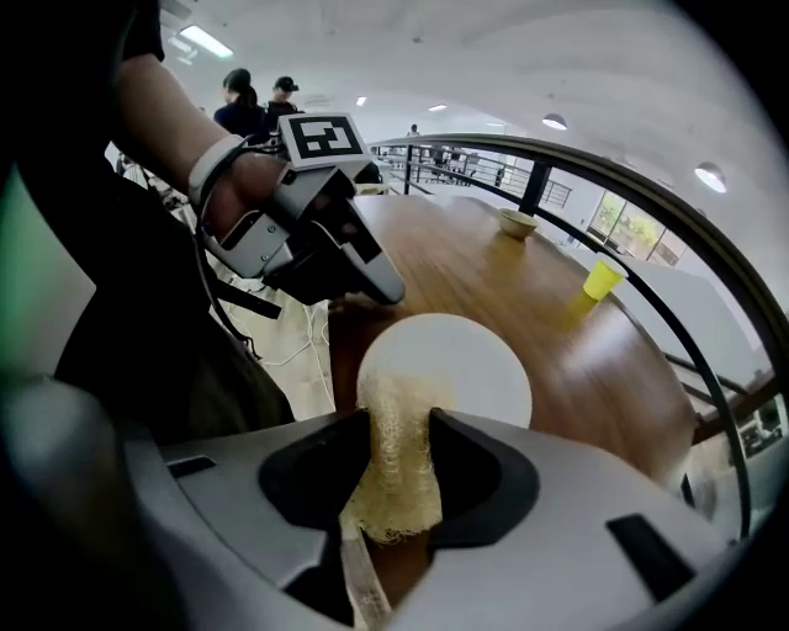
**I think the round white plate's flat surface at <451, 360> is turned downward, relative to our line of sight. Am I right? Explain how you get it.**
Normal (right, down, forward): x=0.09, y=-0.61, z=-0.79
Result: no

